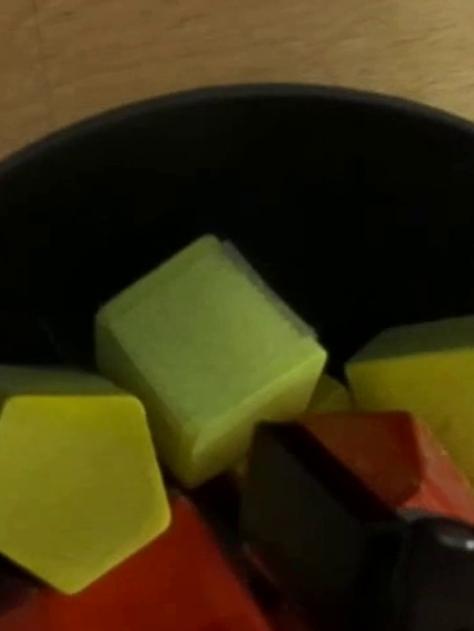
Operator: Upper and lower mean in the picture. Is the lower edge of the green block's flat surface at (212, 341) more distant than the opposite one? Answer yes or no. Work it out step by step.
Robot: Normal (right, down, forward): (0.12, -0.34, -0.93)
Result: No.
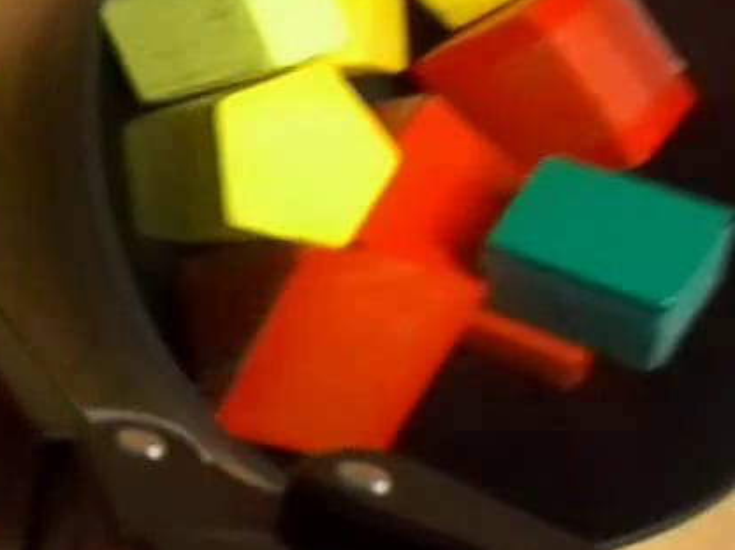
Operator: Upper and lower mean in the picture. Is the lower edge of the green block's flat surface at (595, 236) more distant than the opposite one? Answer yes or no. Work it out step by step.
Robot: Normal (right, down, forward): (-0.15, -0.41, -0.90)
Result: No.
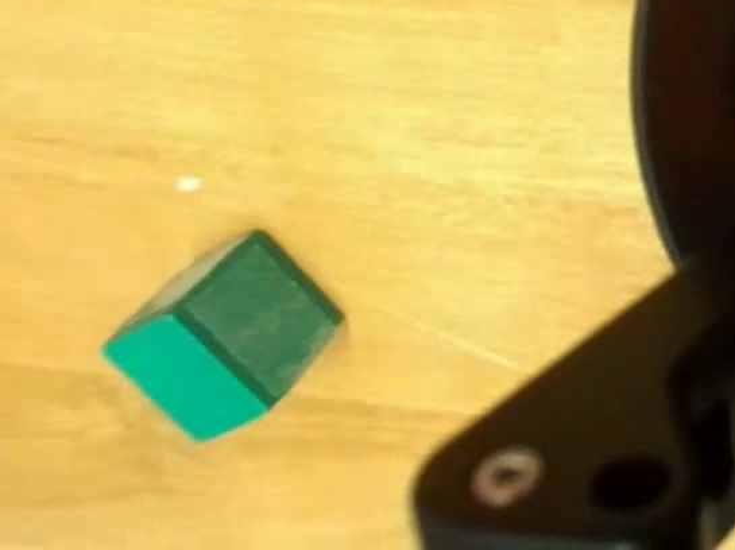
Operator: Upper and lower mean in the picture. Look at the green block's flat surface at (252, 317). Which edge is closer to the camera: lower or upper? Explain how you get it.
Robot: Normal (right, down, forward): (0.65, -0.34, -0.68)
Result: The lower edge.
